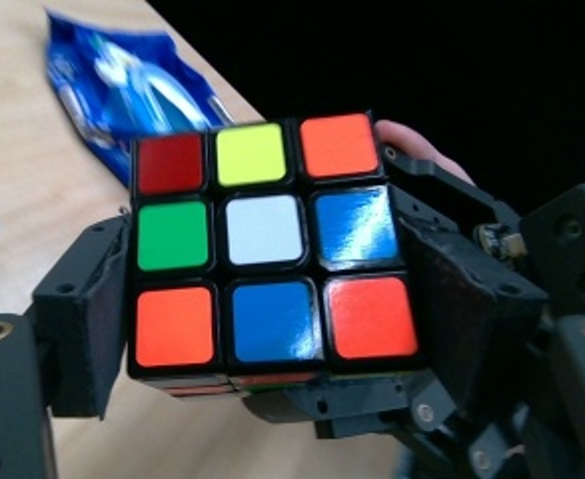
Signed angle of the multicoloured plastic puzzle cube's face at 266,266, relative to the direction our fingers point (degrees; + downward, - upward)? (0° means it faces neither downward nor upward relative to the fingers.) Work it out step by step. Normal (right, down, forward): (0.03, -0.36, -0.93)
Fingers: (-0.16, -0.30, 0.94)
Result: -39
